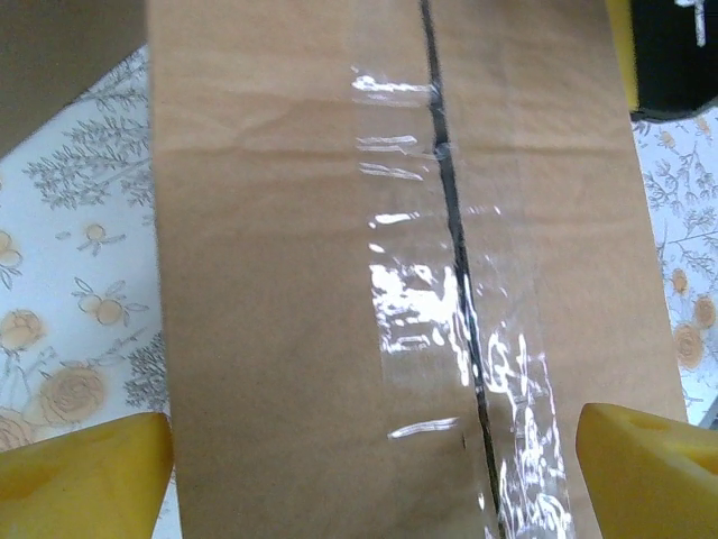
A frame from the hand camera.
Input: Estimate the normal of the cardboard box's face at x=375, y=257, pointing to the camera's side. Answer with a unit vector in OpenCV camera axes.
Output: [0.34, -0.16, -0.93]
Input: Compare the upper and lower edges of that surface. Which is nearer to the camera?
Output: lower
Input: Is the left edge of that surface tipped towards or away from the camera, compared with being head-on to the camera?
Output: towards
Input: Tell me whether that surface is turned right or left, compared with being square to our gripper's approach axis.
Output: right
